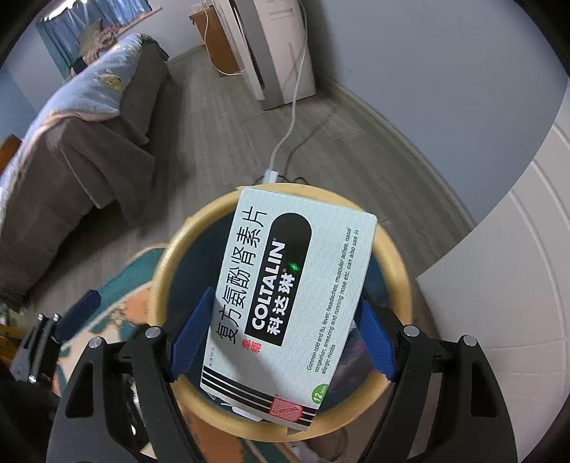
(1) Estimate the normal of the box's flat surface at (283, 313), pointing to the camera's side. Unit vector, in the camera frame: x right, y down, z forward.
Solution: x=-0.21, y=-0.15, z=-0.97
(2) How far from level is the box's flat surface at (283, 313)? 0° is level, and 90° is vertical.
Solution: 18°.
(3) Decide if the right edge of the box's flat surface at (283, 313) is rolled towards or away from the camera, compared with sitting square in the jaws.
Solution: Towards.
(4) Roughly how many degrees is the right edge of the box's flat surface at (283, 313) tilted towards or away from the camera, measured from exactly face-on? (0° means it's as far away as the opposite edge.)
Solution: Towards by 13°.
